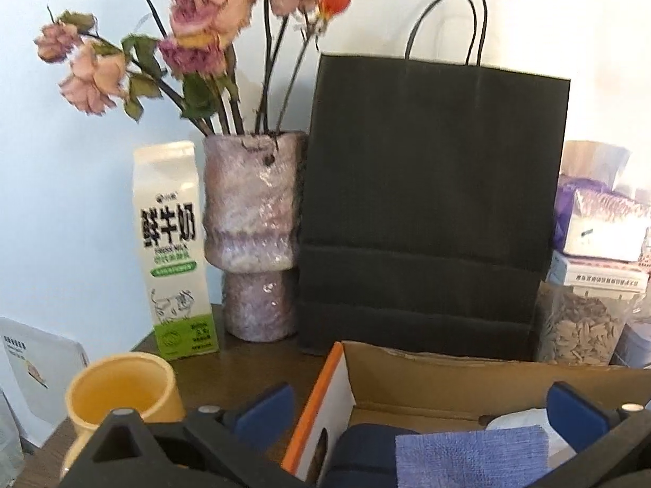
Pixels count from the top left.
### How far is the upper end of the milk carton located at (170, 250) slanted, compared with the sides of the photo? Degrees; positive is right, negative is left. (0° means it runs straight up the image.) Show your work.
Ends: upper (165, 143); lower (188, 357)
Result: -6

